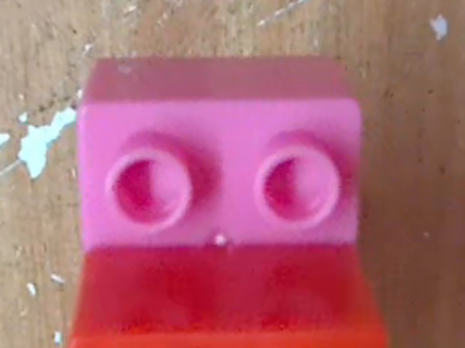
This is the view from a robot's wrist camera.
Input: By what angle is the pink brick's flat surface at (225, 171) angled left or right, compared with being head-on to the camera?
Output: 0°
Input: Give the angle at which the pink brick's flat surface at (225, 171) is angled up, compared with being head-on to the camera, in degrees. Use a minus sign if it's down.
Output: -13
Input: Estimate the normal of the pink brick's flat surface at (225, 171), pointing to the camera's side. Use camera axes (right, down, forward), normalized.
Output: [0.01, 0.24, -0.97]
